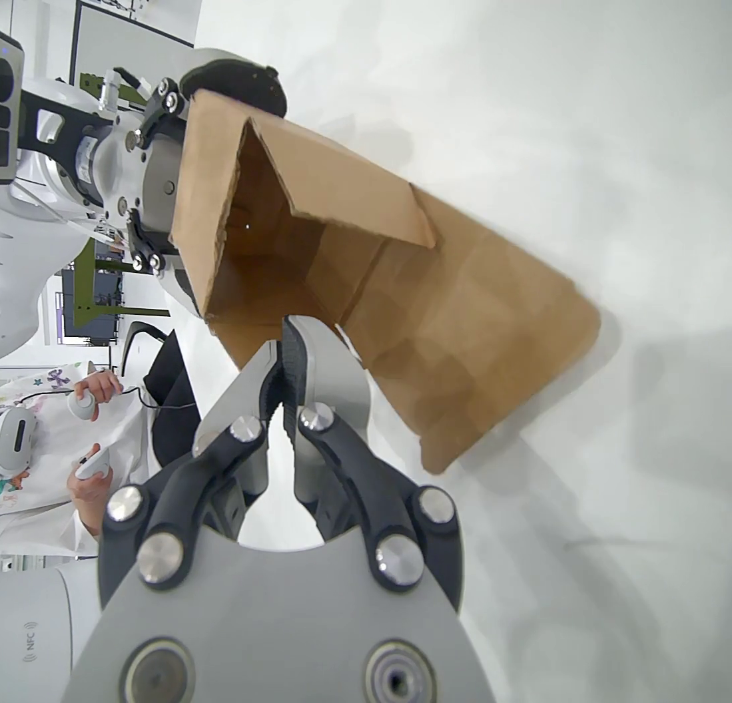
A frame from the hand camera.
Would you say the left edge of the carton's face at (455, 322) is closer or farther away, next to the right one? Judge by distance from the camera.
Farther away
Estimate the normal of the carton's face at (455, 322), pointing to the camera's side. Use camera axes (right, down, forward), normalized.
[-0.69, 0.03, -0.72]
